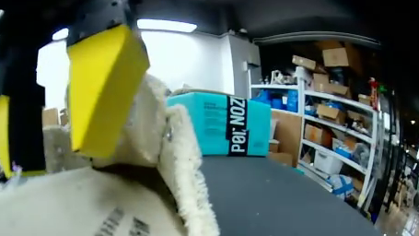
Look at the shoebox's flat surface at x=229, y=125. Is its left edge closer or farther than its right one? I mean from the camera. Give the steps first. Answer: Normal (right, down, forward): [0.45, 0.07, -0.89]
Result: Closer
